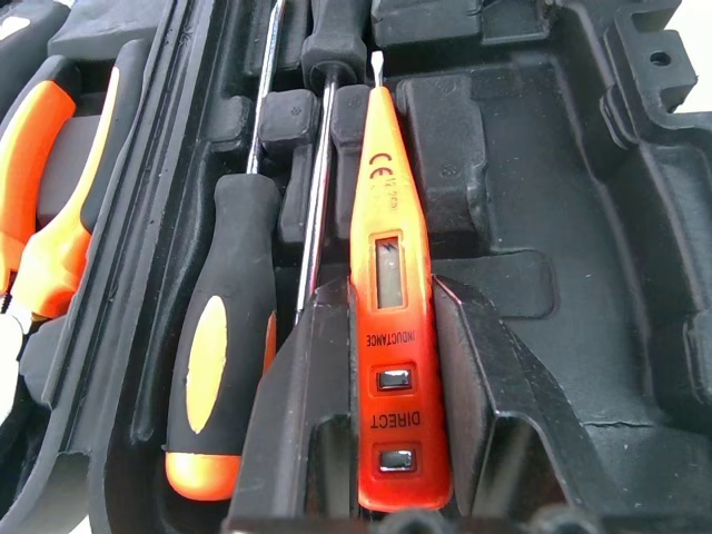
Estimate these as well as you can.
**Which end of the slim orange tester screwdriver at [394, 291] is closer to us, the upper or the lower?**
The lower end.

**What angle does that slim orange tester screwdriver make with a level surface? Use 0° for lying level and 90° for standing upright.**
1°.

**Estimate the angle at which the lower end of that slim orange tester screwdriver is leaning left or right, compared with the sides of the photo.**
4° right.

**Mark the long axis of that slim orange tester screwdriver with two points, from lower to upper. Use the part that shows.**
[409, 510] and [379, 82]

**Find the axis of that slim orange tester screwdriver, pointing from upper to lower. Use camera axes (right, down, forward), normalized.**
[0.02, 0.89, -0.46]

